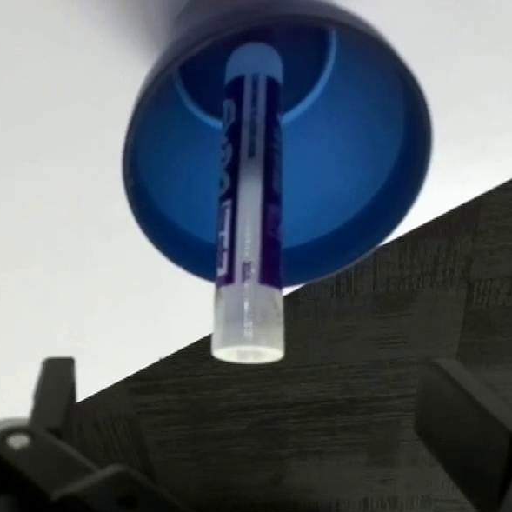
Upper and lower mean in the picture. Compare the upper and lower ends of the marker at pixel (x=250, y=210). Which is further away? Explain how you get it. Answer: Ends: lower (x=247, y=364); upper (x=254, y=42)
Axis, upper to lower (right, down, forward): (-0.01, 0.91, -0.41)
Result: Upper
